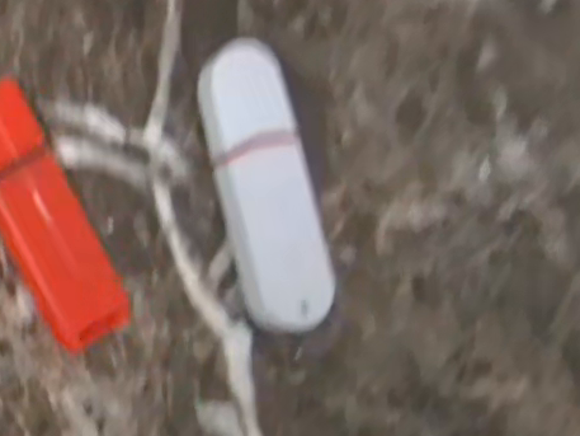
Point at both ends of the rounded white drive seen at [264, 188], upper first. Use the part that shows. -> [231, 40] and [297, 334]
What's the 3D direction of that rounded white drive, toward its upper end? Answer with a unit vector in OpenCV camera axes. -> [-0.23, -0.97, 0.04]
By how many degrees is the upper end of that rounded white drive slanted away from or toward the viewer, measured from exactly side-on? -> away by 4°
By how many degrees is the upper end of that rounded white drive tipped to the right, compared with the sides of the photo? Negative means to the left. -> -13
